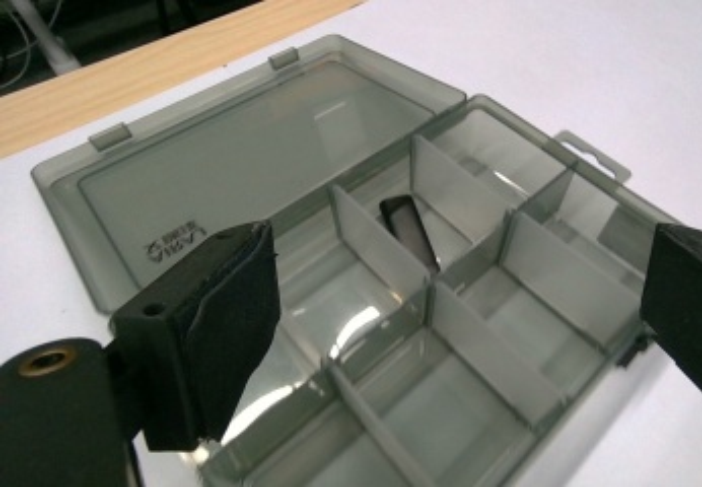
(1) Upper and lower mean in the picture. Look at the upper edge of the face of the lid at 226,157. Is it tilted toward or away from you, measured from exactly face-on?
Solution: away from me
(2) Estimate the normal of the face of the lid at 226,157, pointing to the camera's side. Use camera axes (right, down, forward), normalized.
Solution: (-0.09, -0.56, -0.83)
